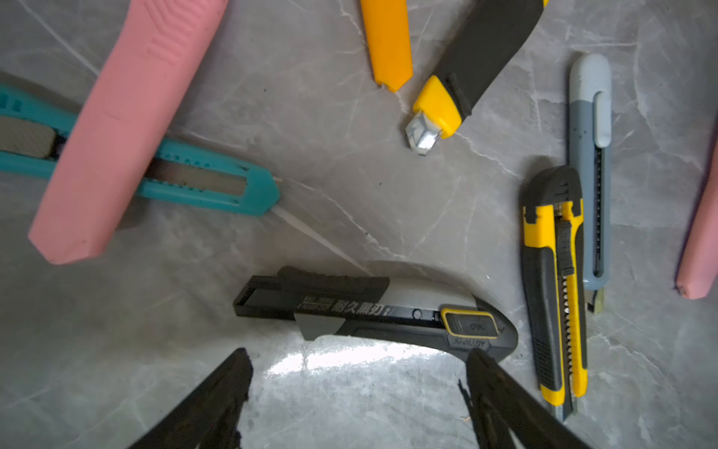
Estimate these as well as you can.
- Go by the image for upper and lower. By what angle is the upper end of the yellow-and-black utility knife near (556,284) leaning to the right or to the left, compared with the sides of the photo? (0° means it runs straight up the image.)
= 3° to the left
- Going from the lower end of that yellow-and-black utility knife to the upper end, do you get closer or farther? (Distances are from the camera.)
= closer
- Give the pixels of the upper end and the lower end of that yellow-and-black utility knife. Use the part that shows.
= (550,167) and (564,420)
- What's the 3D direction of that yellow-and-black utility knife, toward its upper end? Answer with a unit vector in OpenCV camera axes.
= (-0.13, -0.99, -0.10)
